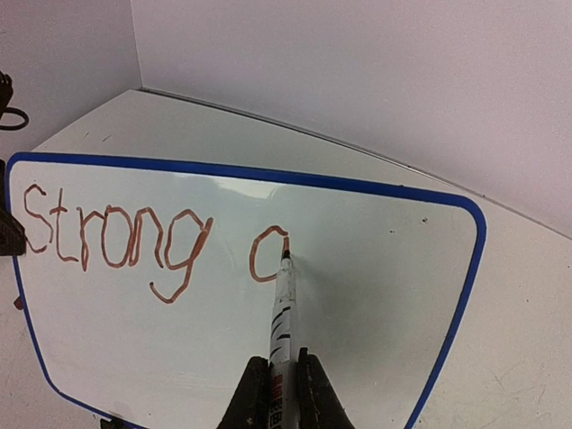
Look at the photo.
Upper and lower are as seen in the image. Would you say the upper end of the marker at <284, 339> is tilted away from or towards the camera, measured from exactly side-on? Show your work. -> Ends: upper <286, 250>; lower <281, 428>
Axis, lower to upper (right, down, forward): (0.01, -0.34, 0.94)
Result: away from the camera
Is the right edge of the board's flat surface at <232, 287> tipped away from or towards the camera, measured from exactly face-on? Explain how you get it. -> Normal (right, down, forward): (-0.07, 0.24, -0.97)
Result: towards the camera
